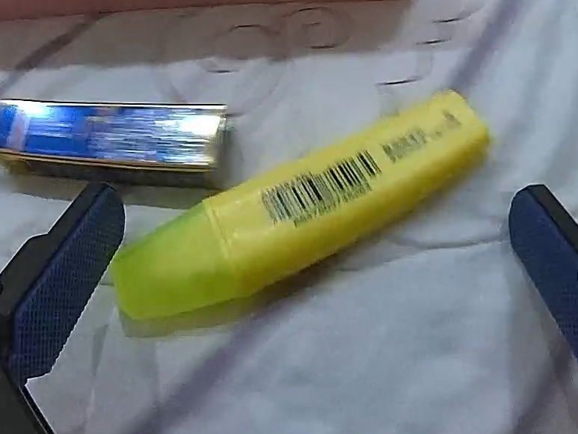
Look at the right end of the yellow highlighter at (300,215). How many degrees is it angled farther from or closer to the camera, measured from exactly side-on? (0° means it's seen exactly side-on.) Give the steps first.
Ends: right (478,114); left (116,299)
Axis, left to right (right, down, forward): x=0.89, y=-0.46, z=0.08
Result: 7 deg farther
